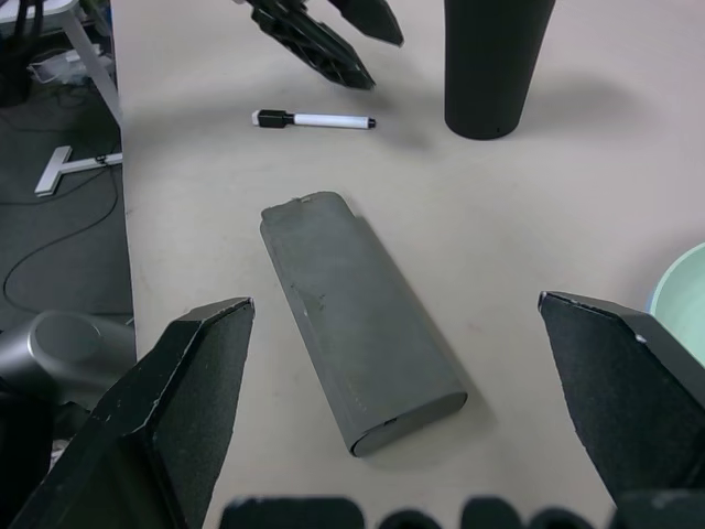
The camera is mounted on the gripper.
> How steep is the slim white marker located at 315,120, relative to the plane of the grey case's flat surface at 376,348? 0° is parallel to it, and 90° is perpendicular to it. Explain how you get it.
Ends: right 376,123; left 252,117
Axis, left to right (right, down, forward): (0.97, 0.12, -0.22)
Other normal: (-0.09, -0.67, -0.74)
Result: 0 degrees
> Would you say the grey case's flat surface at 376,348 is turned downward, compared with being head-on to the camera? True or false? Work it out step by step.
Normal (right, down, forward): (-0.09, -0.67, -0.74)
Result: false
